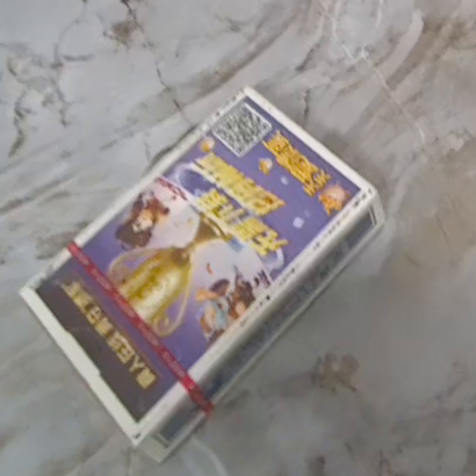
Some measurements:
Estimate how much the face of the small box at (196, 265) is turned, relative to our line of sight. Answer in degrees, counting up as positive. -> 28
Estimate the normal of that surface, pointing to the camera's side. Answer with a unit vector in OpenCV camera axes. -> x=-0.27, y=-0.47, z=-0.84
